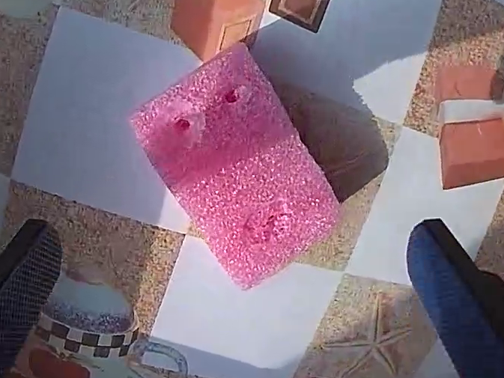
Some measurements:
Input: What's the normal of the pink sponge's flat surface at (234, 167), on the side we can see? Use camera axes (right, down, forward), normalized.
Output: x=0.18, y=0.27, z=-0.95
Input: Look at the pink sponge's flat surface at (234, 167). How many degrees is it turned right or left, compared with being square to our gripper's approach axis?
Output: Right by 7°.
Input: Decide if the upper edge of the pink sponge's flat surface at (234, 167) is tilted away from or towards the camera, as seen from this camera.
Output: Towards.
